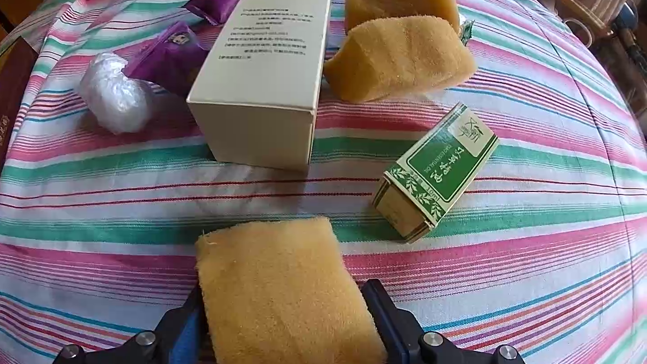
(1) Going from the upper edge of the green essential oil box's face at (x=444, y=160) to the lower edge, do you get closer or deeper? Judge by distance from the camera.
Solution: closer
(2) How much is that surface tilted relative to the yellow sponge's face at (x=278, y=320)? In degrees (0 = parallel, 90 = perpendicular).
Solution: 8 degrees
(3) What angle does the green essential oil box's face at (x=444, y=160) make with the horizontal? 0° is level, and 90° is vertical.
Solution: 4 degrees
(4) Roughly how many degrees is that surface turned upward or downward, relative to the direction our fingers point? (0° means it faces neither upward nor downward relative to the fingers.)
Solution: 36 degrees upward
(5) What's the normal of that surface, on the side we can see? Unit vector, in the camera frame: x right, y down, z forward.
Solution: [0.03, -0.45, -0.89]
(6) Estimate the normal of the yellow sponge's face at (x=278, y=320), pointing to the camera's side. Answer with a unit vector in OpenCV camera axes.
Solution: [0.07, -0.57, -0.82]
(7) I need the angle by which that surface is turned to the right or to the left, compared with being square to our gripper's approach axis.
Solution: 4 degrees to the left
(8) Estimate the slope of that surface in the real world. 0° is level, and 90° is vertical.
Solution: 12 degrees
